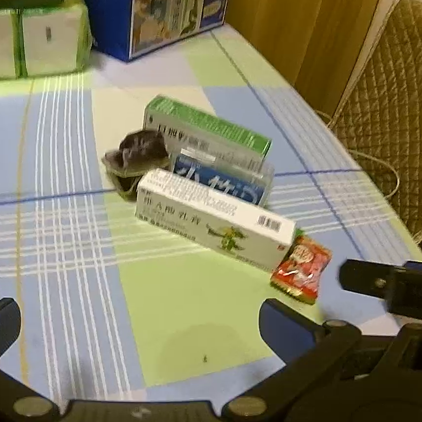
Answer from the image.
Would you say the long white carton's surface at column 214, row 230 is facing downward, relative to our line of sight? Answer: Yes
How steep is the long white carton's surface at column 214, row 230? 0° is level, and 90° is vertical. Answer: 87°
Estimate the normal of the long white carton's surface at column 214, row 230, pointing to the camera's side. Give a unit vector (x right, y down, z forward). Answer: (-0.30, 0.62, -0.73)
